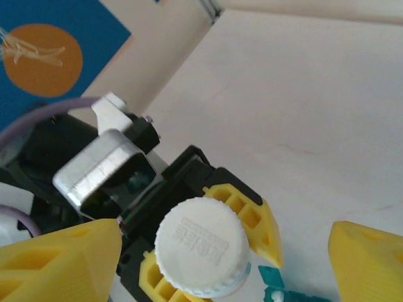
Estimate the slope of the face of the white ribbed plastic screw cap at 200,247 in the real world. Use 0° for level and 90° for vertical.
23°

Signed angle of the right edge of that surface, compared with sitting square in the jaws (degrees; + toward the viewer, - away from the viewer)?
7

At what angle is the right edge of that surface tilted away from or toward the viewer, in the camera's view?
toward the viewer by 11°

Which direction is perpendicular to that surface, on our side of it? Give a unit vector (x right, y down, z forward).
(-0.18, -0.40, -0.90)

